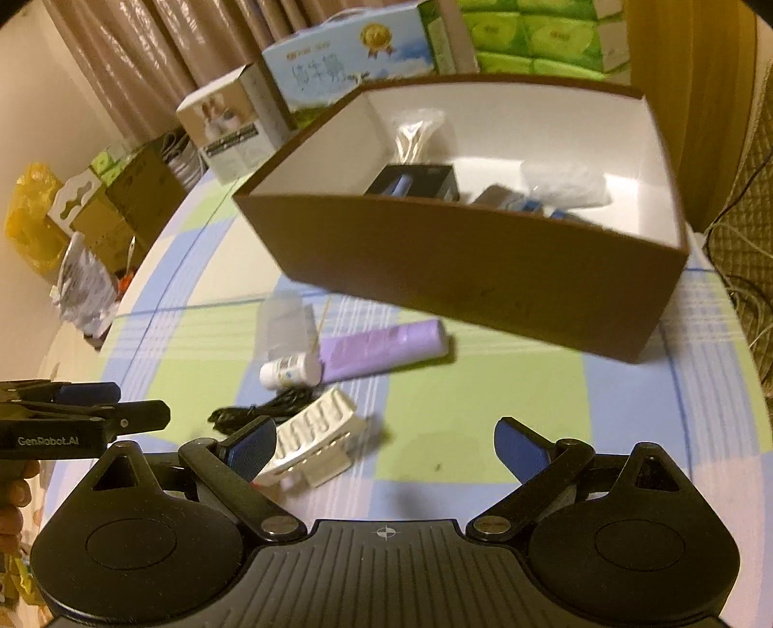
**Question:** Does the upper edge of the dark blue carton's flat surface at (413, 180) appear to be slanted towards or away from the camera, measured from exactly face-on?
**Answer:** Away

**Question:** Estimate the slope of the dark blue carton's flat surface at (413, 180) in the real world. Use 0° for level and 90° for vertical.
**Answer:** 2 degrees

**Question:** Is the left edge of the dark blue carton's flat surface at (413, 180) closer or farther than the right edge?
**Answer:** Farther

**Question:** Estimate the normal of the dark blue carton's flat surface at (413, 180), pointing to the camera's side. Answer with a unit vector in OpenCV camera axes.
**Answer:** [-0.25, -0.57, -0.78]

